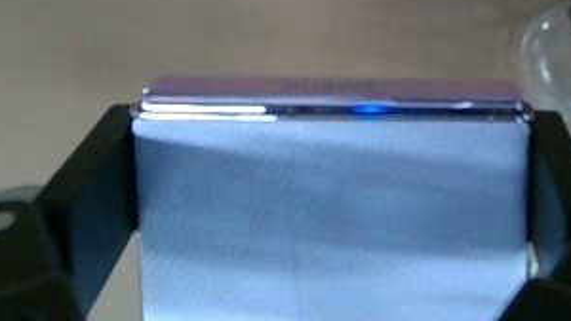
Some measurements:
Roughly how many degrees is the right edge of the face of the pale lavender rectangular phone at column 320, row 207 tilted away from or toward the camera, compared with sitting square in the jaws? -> Toward the camera by 1 deg.
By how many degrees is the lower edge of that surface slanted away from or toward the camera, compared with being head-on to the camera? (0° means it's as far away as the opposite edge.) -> Away from the camera by 31 deg.
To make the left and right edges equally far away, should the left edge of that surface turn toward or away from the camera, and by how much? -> Turn it toward the camera by 6 deg.
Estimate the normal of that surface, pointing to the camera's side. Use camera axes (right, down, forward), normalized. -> (-0.13, 0.47, -0.87)
